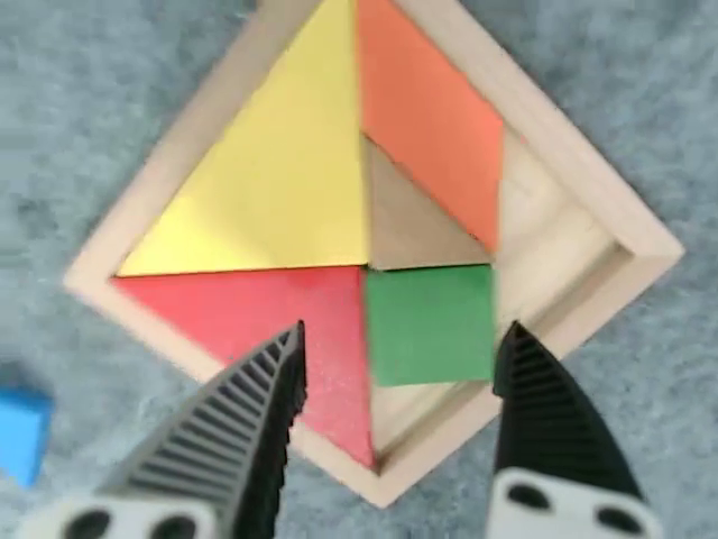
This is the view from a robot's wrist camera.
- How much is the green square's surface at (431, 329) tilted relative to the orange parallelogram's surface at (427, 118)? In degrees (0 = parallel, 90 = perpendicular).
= 3°
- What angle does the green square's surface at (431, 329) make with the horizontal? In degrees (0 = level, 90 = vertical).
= 3°
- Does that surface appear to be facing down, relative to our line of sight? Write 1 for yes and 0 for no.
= 1
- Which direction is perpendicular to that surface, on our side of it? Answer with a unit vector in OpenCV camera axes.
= x=-0.05, y=0.35, z=-0.94
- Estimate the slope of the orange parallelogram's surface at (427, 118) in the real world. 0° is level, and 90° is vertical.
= 1°
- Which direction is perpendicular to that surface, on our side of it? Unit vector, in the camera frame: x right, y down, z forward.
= x=-0.01, y=0.38, z=-0.93
